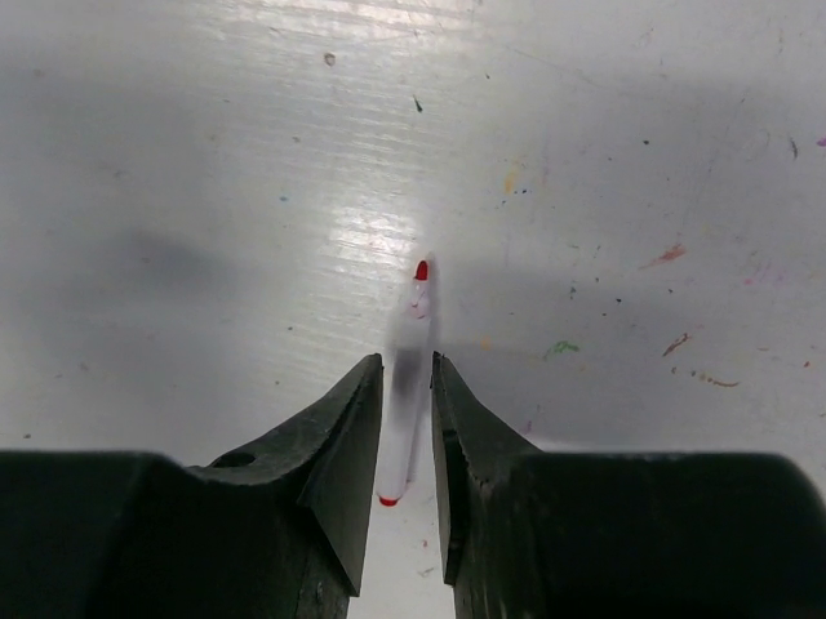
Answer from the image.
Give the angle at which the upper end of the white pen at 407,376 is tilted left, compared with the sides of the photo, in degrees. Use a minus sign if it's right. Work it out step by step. Ends: upper 423,254; lower 390,506
Result: -7
